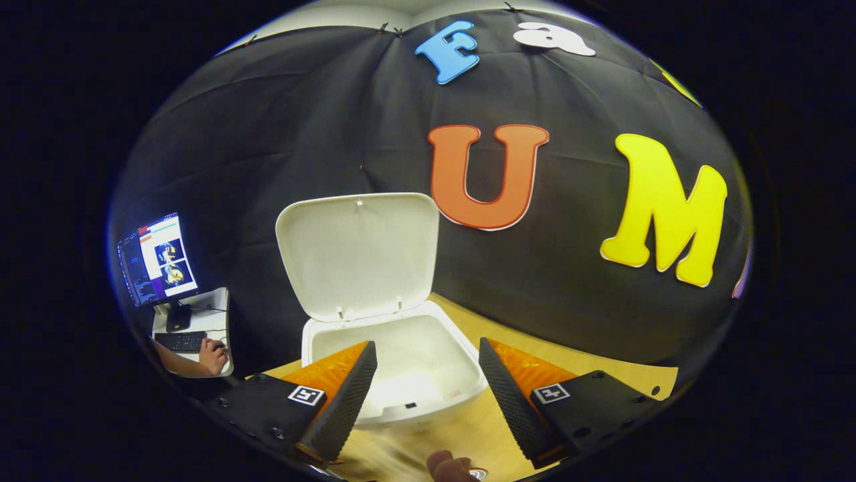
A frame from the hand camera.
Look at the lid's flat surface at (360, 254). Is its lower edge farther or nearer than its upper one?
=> Farther
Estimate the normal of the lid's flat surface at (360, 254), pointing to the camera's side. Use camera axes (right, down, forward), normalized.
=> [0.39, 0.38, -0.84]
